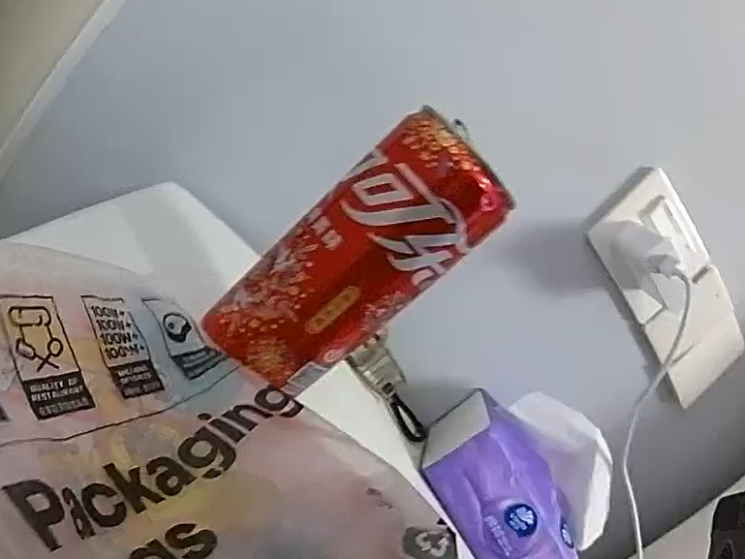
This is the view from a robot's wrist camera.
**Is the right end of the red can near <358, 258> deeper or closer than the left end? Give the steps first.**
Ends: right <474, 149>; left <238, 369>
Axis, left to right (right, down, forward): (0.74, -0.66, -0.17)
Result: closer

